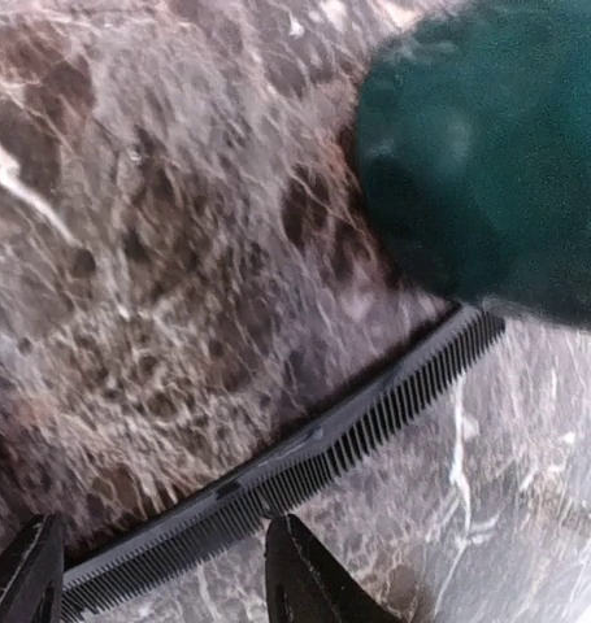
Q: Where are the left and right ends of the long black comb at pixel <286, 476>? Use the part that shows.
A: <53, 602> and <494, 309>
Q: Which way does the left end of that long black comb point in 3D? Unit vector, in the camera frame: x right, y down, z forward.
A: x=-0.78, y=0.47, z=-0.41
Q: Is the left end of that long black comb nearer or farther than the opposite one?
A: Nearer
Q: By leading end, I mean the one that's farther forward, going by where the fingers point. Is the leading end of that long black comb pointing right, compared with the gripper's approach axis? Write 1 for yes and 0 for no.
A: 1
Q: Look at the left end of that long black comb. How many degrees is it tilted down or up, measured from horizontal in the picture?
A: 34° down
